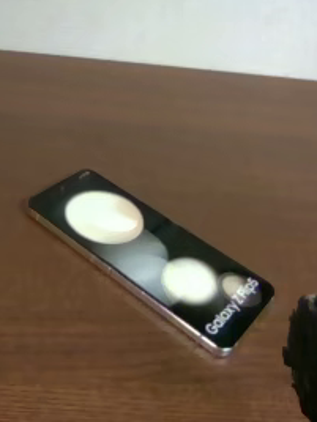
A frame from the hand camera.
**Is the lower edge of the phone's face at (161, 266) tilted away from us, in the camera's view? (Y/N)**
N

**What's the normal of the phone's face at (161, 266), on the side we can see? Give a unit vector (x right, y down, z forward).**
(0.20, -0.75, -0.64)

